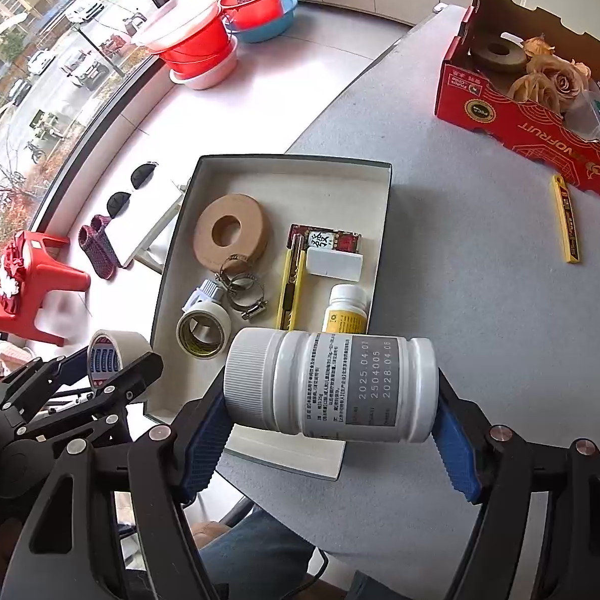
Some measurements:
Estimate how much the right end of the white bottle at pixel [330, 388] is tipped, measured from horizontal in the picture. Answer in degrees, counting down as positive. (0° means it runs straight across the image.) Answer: 4
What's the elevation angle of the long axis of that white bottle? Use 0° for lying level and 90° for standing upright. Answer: 4 deg.
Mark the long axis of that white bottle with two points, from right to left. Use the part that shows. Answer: [439, 391] and [221, 376]
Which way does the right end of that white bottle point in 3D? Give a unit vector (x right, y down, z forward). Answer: [0.98, 0.05, -0.18]
